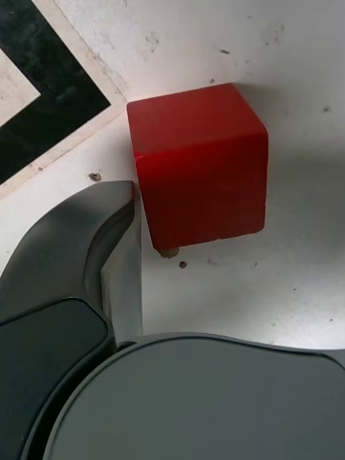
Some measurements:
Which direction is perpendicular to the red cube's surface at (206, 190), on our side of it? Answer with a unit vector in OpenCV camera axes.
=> (0.12, 0.59, -0.80)
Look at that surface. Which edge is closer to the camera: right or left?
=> left
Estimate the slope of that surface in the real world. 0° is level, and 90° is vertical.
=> 4 degrees
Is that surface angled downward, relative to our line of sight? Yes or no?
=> yes
